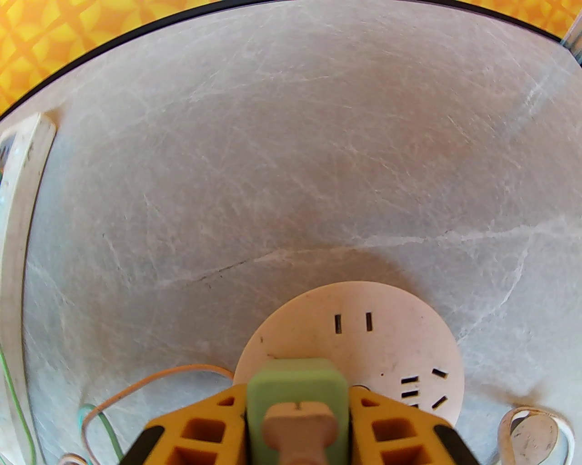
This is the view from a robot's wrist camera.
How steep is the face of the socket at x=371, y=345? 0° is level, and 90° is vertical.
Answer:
2 deg
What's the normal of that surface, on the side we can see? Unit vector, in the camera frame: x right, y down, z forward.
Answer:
[-0.04, -0.29, -0.96]
